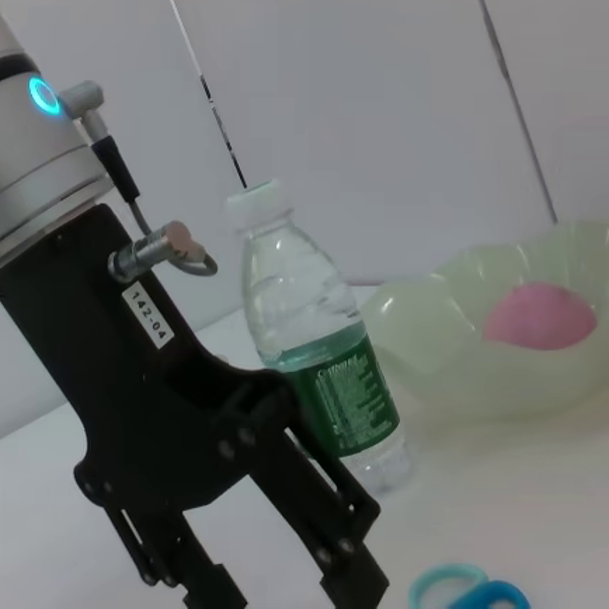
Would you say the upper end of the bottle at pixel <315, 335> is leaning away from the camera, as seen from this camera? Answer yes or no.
No.
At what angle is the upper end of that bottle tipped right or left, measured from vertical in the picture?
Left by 27 degrees.
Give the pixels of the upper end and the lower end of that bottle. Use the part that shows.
<243, 191> and <392, 488>
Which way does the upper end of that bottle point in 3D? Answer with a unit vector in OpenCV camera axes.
[-0.44, -0.89, -0.13]
